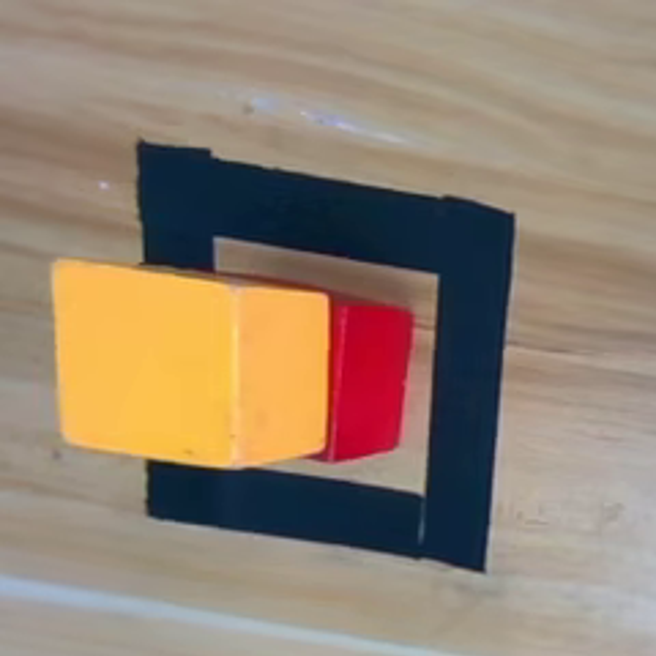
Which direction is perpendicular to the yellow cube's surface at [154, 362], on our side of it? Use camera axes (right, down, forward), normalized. (-0.45, 0.04, -0.89)
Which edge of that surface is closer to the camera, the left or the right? the right edge
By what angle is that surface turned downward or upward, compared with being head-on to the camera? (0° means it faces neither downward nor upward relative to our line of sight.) downward by 6°
